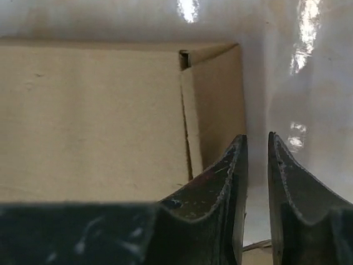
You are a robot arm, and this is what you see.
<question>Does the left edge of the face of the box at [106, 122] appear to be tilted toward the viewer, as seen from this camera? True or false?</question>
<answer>False.</answer>
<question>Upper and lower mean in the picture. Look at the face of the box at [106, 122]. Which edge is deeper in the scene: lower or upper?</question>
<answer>Lower.</answer>
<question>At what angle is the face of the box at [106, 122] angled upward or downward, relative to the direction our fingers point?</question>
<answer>Up by 34 degrees.</answer>
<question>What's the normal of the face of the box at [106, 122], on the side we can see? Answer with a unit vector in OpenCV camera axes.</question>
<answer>[-0.52, 0.35, -0.78]</answer>
